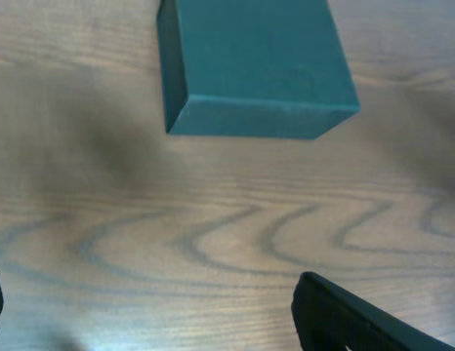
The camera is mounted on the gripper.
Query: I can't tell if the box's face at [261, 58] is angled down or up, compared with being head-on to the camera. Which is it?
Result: up
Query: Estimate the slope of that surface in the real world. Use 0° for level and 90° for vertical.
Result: 0 degrees
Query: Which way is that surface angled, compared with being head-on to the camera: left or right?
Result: right
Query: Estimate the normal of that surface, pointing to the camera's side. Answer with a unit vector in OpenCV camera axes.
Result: x=0.42, y=-0.32, z=-0.85
